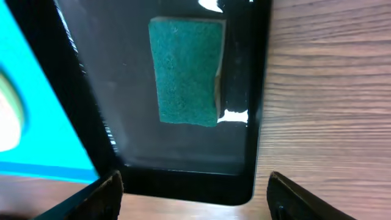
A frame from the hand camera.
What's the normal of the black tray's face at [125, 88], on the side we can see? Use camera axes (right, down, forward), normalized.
[-0.19, 0.53, -0.83]
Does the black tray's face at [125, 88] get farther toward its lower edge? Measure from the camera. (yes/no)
yes
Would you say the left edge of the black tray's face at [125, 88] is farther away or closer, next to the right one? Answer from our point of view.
farther away
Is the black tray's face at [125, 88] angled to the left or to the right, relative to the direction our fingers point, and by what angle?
to the left by 11 degrees
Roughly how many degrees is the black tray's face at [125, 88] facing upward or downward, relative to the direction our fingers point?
downward by 8 degrees
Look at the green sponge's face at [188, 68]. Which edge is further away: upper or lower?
the lower edge
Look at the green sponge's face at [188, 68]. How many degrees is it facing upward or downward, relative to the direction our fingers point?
downward by 10 degrees
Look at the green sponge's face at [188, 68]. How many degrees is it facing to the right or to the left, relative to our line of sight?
to the left by 12 degrees
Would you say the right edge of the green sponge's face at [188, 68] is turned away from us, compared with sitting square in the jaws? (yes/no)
no
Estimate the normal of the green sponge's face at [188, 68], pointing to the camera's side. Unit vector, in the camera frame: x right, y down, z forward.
[-0.17, 0.56, -0.81]
